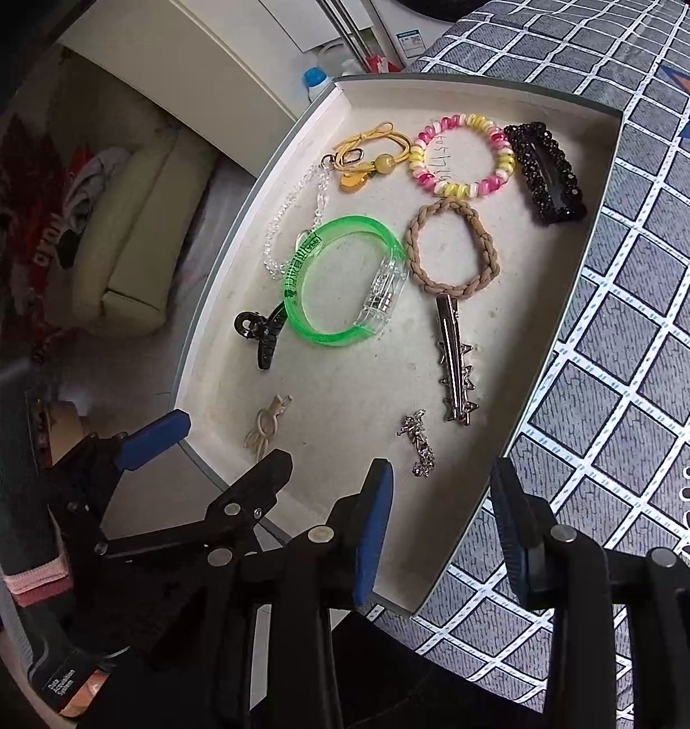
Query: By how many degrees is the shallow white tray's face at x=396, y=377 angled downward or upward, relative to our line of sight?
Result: up by 4°
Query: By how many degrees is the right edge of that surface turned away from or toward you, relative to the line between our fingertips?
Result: toward by 14°
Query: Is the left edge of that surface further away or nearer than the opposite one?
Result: further away
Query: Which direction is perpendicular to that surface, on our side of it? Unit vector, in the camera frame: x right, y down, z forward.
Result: x=-0.50, y=-0.10, z=-0.86
